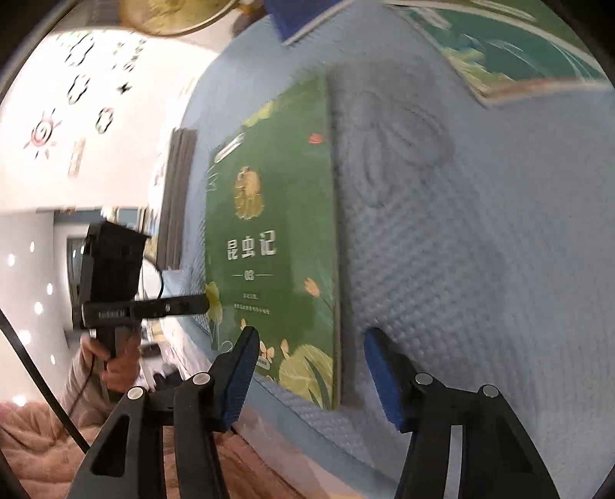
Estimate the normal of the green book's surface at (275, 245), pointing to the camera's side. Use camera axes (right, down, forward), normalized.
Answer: x=-0.66, y=-0.07, z=-0.75
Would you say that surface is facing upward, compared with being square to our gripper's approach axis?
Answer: Yep.
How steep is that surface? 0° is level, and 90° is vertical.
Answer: 3 degrees.
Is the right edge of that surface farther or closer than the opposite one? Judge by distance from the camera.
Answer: Closer.
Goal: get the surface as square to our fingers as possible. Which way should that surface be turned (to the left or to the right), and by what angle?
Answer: Turn it right by 42 degrees.
